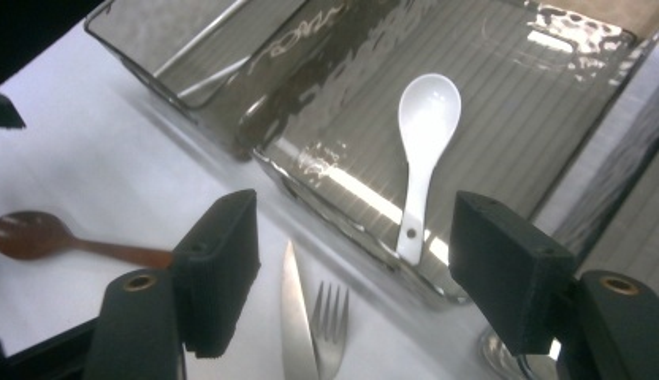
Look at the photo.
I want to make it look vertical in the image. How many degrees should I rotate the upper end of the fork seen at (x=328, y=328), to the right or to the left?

Turn it 4° right.

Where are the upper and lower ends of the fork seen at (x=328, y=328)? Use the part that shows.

(x=325, y=282) and (x=332, y=379)

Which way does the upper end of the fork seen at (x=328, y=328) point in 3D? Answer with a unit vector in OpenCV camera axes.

(-0.08, -0.89, 0.45)

